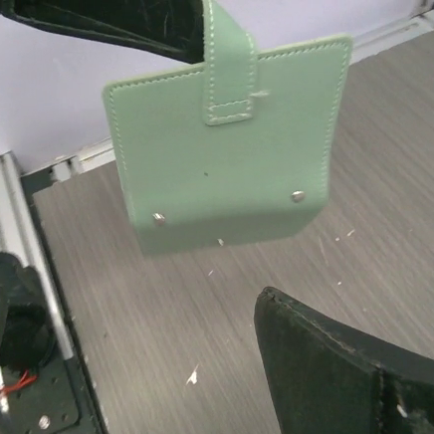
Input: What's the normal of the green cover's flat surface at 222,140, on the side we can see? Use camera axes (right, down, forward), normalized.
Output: [0.31, 0.63, -0.71]
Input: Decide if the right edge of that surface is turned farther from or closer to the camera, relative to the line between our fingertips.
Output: Farther.
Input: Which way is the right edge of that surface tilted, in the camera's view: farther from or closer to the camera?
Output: Farther.
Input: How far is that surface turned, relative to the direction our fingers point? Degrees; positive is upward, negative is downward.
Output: 7
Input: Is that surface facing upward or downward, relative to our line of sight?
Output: Down.
